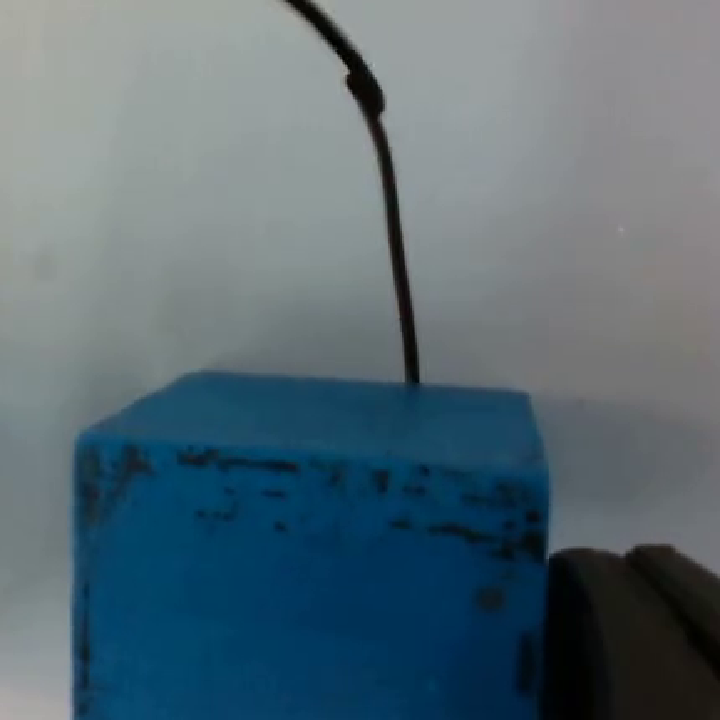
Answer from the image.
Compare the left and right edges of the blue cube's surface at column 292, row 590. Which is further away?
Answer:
left
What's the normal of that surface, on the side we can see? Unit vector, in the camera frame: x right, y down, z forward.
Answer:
(-0.11, 0.05, -0.99)
